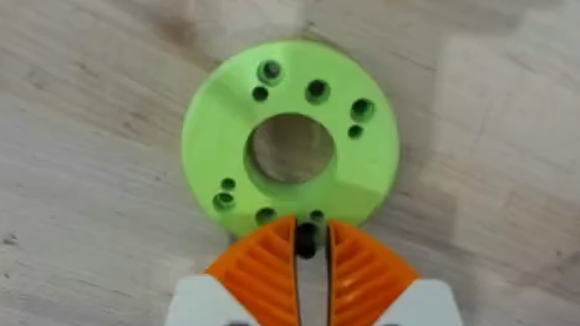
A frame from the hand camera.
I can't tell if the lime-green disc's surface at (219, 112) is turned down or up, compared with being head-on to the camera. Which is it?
Down.
